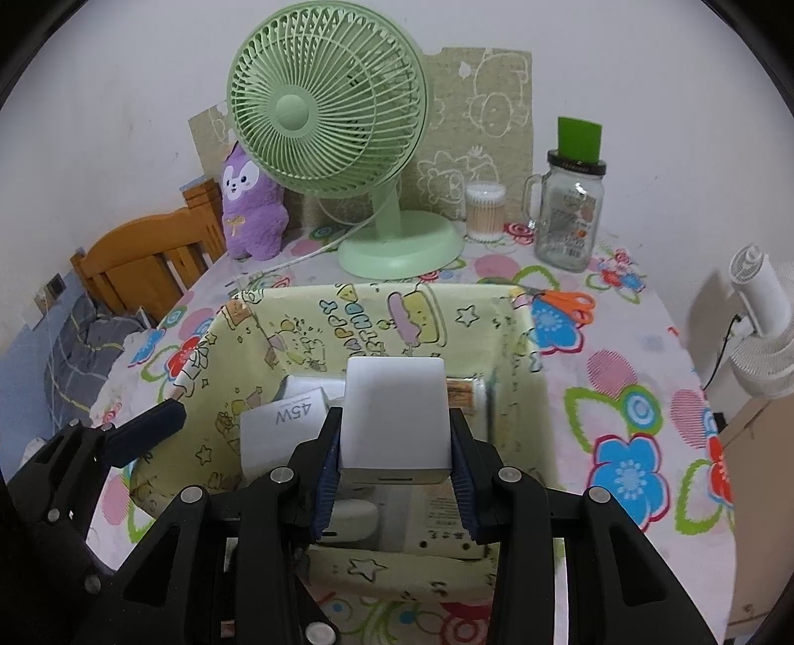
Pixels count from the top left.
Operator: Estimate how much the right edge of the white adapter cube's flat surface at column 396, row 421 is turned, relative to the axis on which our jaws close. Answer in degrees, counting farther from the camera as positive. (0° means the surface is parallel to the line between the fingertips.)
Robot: -2
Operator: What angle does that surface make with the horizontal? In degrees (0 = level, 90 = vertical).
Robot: 10 deg
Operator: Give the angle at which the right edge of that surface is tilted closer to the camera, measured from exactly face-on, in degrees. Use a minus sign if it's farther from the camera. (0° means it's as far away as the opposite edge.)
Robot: 1
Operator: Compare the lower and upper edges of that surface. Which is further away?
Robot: the upper edge
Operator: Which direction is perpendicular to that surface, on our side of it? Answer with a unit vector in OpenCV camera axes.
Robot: (-0.02, -0.64, -0.77)
